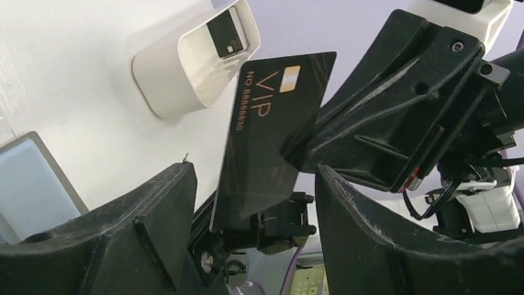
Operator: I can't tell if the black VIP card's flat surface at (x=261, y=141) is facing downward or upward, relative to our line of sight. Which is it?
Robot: down
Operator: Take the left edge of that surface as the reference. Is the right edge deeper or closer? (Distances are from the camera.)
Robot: deeper
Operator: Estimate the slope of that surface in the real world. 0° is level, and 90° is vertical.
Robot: 51 degrees
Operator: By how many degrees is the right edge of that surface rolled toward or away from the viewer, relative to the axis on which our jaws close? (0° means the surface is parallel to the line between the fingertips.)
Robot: 33 degrees away
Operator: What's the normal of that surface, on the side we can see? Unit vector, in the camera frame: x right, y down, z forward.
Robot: x=0.53, y=0.50, z=-0.68
